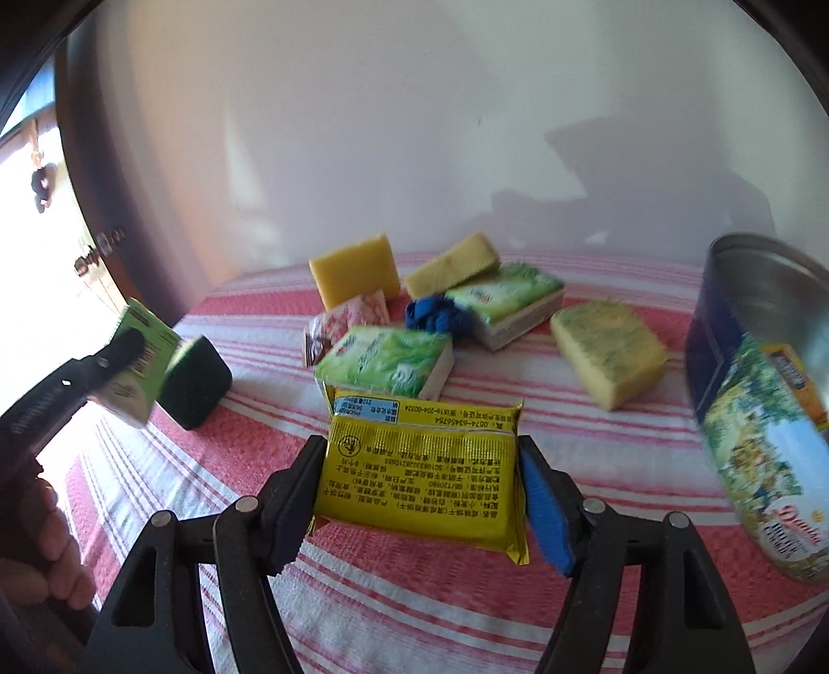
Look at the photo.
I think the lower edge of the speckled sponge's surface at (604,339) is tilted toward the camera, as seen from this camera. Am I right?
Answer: yes
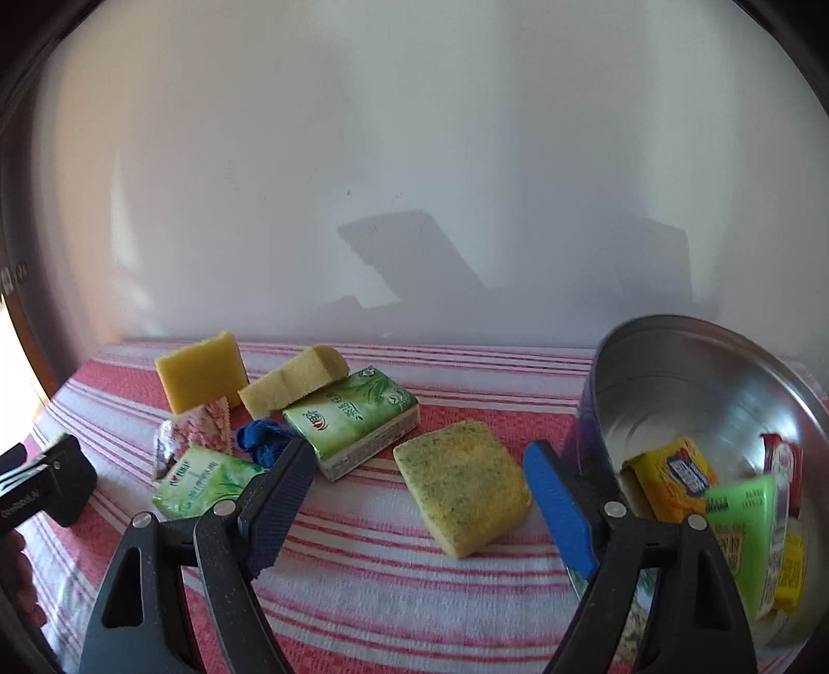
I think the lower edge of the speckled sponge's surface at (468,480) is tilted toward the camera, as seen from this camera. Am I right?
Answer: yes
